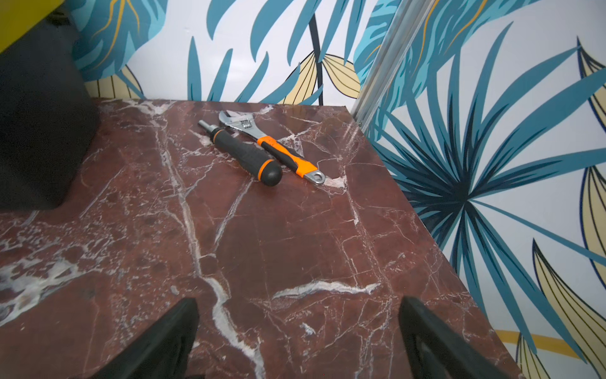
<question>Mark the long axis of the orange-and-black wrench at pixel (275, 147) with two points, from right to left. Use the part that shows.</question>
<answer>(323, 183) and (222, 107)</answer>
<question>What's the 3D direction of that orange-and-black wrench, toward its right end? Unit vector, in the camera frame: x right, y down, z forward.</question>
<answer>[0.79, 0.58, -0.22]</answer>
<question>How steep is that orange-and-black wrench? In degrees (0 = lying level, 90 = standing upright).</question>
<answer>1 degree.</answer>
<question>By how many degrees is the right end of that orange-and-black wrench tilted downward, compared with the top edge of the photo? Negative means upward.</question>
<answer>37</answer>
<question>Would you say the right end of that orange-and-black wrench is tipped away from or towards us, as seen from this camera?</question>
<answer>Towards.</answer>
